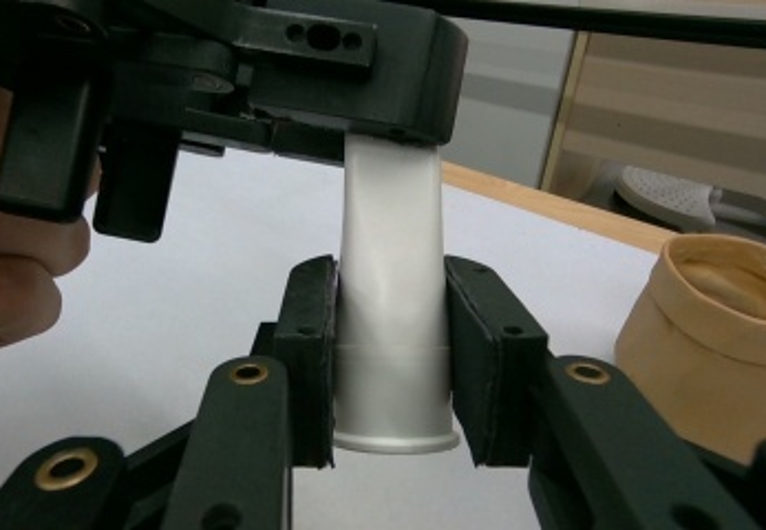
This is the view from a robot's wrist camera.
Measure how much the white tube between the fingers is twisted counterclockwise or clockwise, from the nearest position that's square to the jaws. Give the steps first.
Ends: upper (395,134); lower (387,452)
Axis, lower to upper (right, down, forward): [0.03, -0.99, 0.16]
Fingers: [-0.08, -0.31, 0.95]
Result: CW by 2 degrees
